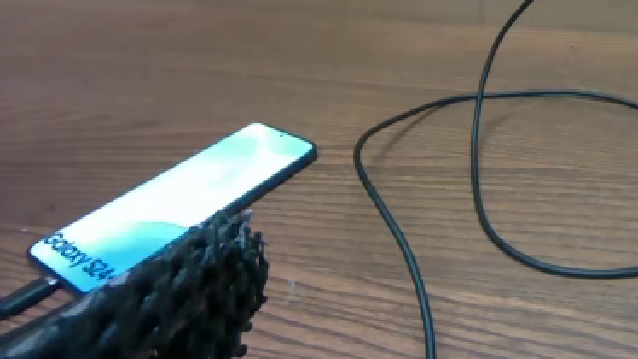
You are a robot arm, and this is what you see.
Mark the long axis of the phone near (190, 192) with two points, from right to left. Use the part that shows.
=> (303, 127) and (43, 276)
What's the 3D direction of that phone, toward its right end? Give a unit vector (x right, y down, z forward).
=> (0.75, -0.51, 0.43)
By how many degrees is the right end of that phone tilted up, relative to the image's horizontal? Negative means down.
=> 30
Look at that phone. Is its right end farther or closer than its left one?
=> Farther
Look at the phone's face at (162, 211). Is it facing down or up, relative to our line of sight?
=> Up
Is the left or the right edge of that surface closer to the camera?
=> The right edge
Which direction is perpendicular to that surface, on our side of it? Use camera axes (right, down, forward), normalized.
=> (-0.20, -0.78, -0.59)
